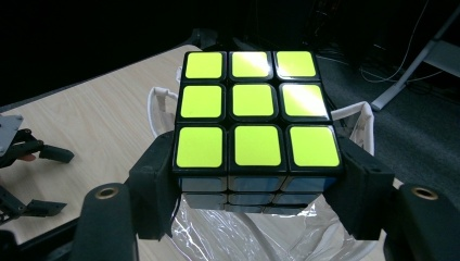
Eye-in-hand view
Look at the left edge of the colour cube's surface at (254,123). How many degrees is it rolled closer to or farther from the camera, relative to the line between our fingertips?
0 degrees.
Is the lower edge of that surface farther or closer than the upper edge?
Closer.
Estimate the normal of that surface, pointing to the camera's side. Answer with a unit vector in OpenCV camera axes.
(0.00, -0.46, -0.89)
